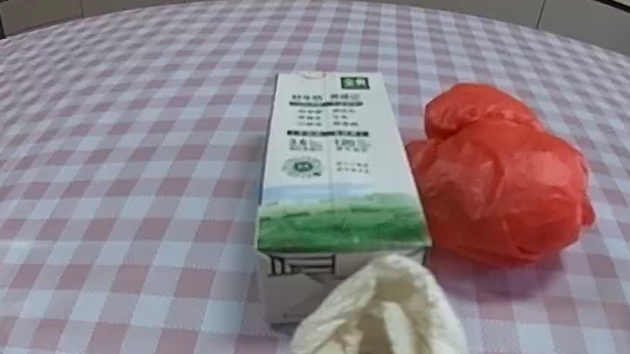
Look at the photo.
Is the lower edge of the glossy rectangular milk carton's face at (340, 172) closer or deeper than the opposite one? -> closer
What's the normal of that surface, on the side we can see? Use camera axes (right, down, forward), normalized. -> [0.01, -0.81, -0.58]
